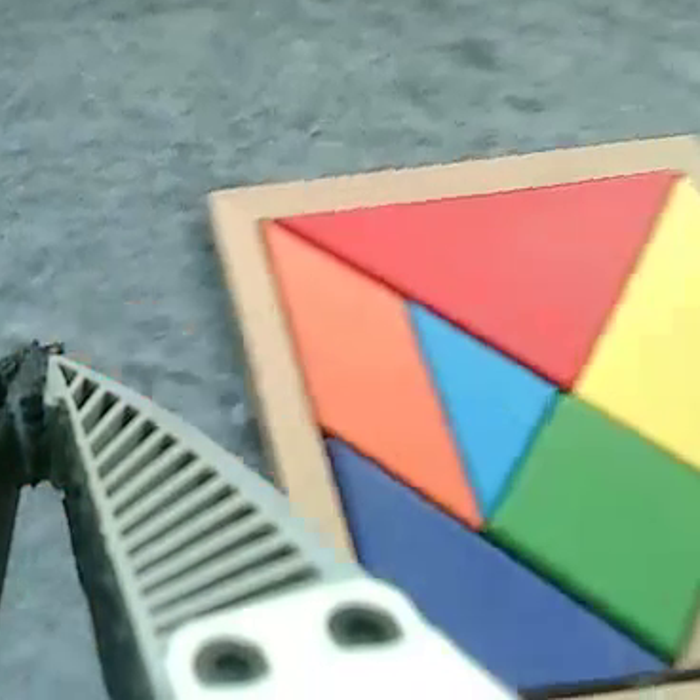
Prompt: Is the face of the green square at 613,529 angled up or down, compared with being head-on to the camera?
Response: Up

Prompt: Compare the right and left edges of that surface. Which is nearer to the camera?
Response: Left

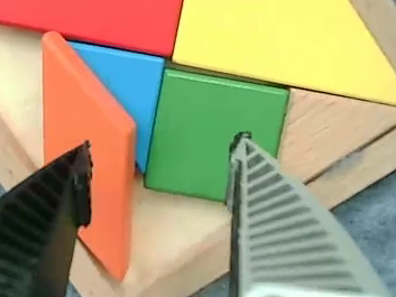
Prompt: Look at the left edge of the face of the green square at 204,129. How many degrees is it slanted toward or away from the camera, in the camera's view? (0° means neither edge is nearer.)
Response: Toward by 7 degrees

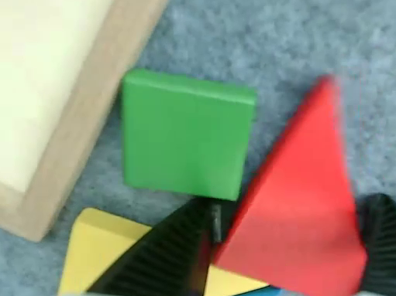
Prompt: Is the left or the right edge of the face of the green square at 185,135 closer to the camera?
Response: Right

